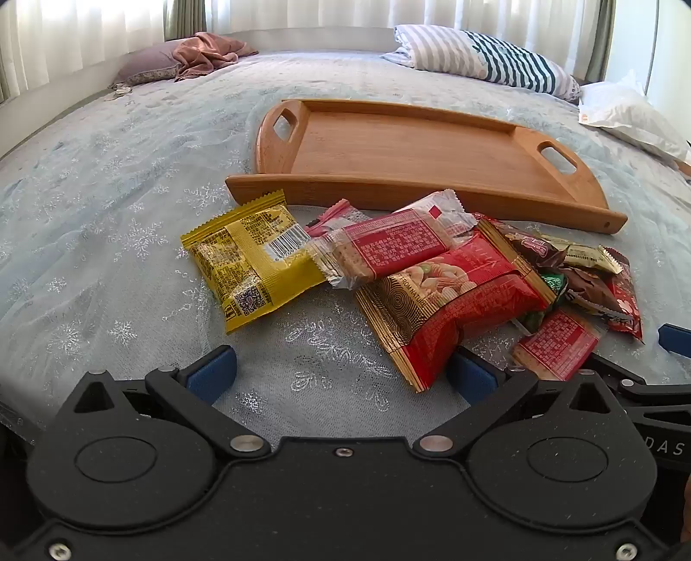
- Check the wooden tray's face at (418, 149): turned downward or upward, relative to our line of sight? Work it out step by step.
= Normal (right, down, forward): [0.04, -0.69, -0.73]
Result: upward
